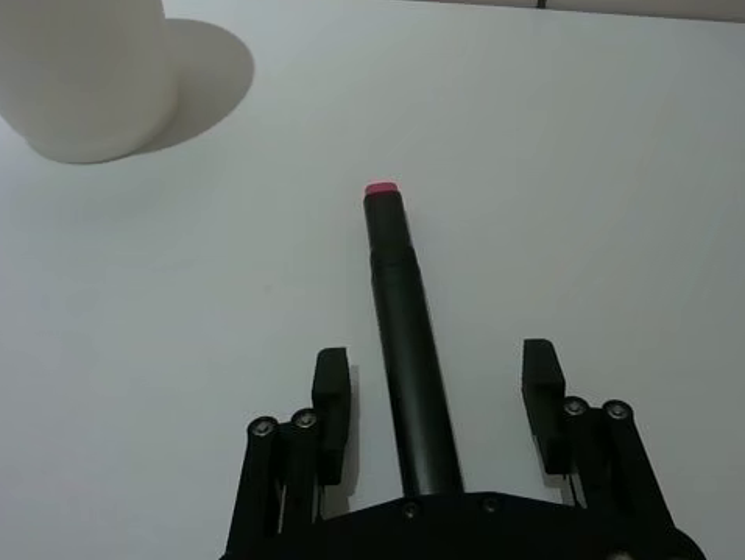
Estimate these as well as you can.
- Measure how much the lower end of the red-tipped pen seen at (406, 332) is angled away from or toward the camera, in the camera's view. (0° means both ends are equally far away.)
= 26° toward the camera
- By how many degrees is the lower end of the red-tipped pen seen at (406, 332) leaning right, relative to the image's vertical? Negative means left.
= 9
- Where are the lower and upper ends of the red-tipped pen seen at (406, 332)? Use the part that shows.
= (433, 498) and (382, 183)
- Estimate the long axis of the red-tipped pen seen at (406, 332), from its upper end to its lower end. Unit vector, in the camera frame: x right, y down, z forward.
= x=0.12, y=0.86, z=-0.49
